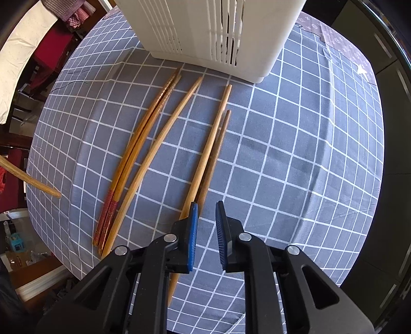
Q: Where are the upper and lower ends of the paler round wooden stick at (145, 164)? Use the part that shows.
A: (202, 77) and (103, 258)
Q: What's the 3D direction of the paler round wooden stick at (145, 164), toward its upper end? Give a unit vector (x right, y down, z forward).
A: x=0.51, y=-0.86, z=0.01
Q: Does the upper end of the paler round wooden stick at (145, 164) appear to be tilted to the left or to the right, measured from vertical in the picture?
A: to the right
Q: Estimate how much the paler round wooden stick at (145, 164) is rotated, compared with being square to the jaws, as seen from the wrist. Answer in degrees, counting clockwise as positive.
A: 32
